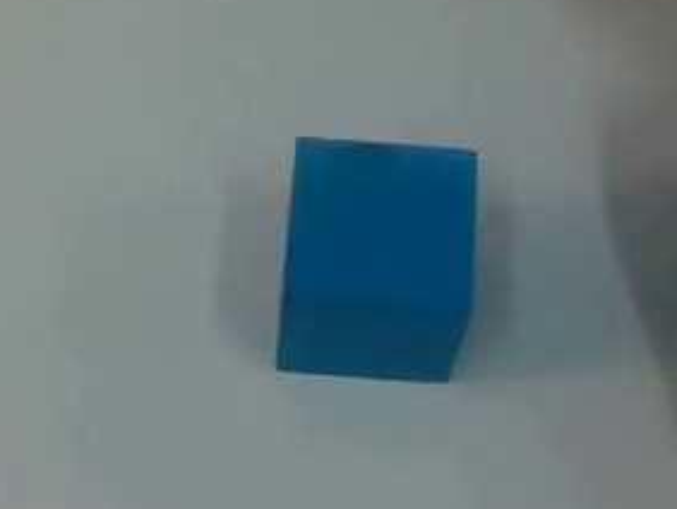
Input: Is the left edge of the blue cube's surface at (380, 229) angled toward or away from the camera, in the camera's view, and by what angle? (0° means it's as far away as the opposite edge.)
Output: toward by 6 degrees
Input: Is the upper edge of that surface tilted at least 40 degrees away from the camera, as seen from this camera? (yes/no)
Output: no
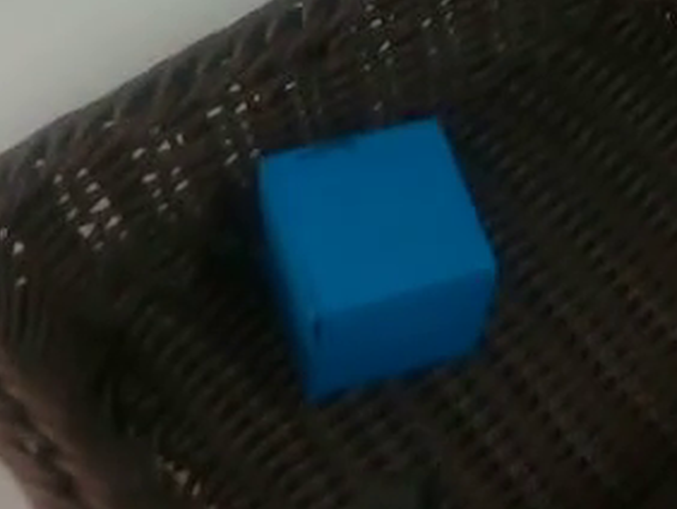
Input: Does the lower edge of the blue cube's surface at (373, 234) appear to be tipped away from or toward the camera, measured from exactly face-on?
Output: toward
